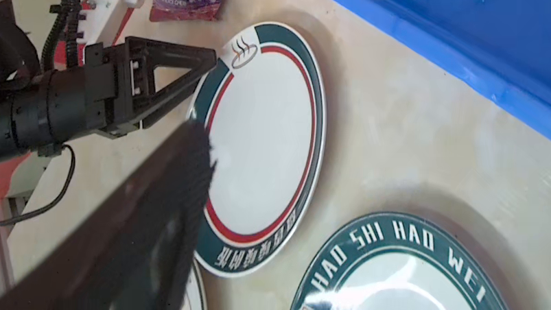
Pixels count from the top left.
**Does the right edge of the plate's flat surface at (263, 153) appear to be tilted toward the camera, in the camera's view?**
Yep.

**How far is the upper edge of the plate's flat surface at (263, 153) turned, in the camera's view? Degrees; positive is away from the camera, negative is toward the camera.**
6

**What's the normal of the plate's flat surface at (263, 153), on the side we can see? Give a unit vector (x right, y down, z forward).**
(-0.71, -0.06, -0.70)

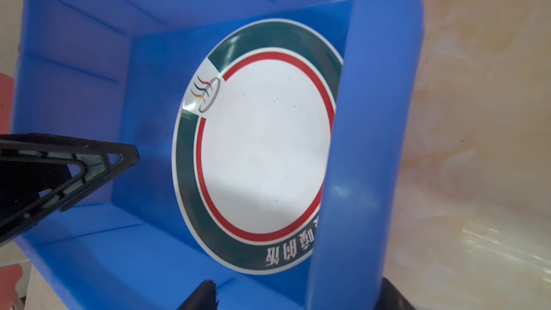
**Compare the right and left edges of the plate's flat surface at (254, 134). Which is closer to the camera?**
The right edge.

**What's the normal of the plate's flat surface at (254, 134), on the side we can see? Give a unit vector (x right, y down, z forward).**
(-0.52, -0.06, -0.85)

